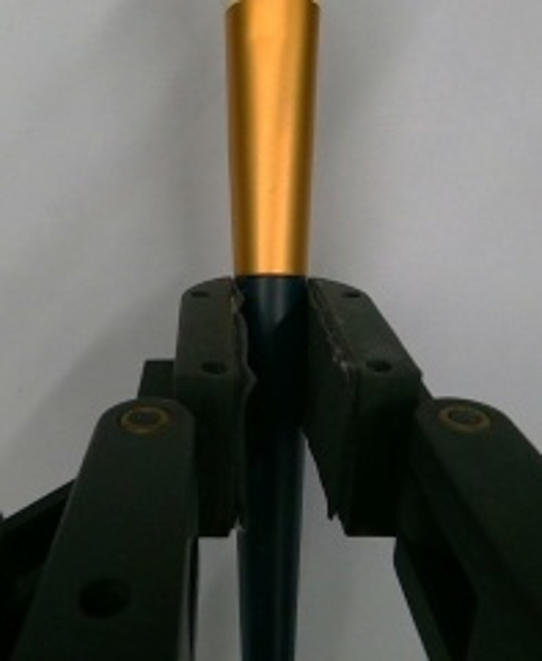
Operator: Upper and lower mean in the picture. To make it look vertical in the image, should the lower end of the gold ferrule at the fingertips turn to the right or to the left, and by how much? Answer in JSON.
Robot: {"turn": "right", "degrees": 1}
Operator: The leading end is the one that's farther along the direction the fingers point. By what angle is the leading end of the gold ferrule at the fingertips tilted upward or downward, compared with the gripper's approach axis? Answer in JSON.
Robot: {"direction": "up", "degrees": 75}
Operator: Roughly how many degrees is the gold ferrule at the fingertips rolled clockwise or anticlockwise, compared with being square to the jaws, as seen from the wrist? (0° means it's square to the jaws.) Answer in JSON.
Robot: {"direction": "none", "degrees": 0}
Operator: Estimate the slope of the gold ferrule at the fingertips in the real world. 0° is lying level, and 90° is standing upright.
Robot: 10 degrees
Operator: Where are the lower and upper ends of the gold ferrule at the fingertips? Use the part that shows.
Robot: (269, 274) and (272, 0)
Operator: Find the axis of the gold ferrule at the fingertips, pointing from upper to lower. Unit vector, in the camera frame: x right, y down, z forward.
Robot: [-0.01, 1.00, 0.05]
